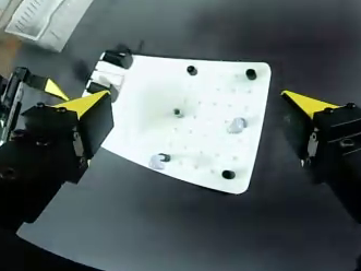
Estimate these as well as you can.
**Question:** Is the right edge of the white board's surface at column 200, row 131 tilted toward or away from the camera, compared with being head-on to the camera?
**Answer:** toward

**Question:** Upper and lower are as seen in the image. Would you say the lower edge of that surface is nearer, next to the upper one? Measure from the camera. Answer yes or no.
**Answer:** yes

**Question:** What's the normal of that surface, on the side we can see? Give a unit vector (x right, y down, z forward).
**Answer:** (-0.44, -0.22, -0.87)

